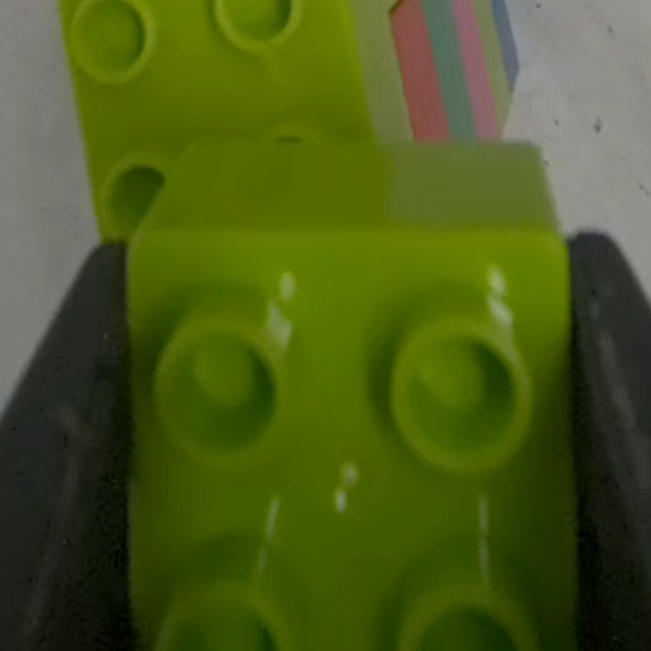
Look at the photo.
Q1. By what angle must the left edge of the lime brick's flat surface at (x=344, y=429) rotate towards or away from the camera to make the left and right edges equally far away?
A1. Turn it 5° towards the camera.

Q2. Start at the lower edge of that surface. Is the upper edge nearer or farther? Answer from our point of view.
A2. Nearer.

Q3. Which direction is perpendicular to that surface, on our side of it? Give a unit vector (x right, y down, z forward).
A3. [-0.10, 0.33, -0.94]

